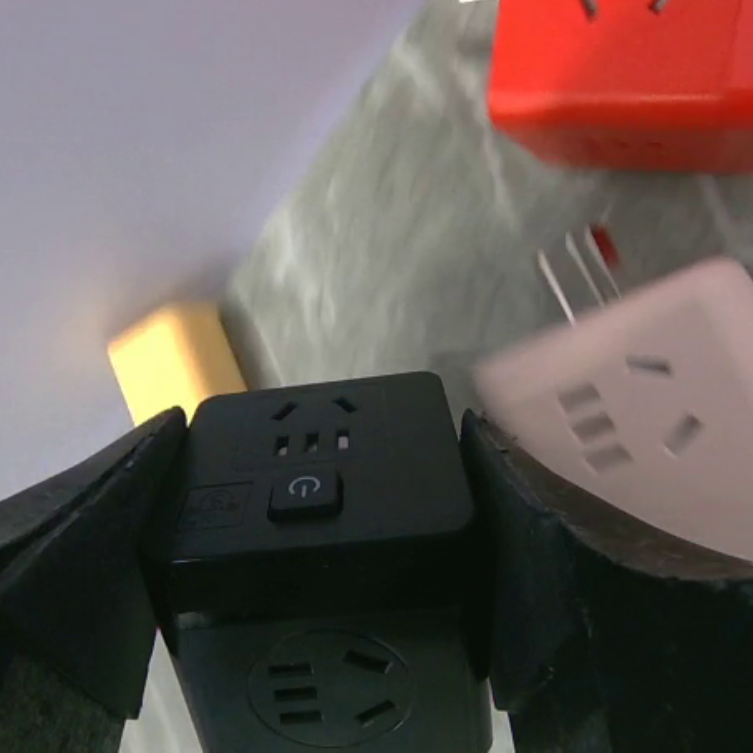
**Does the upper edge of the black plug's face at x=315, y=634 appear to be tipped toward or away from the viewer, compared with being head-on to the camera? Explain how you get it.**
Normal (right, down, forward): (0.03, 0.31, -0.95)
Result: toward

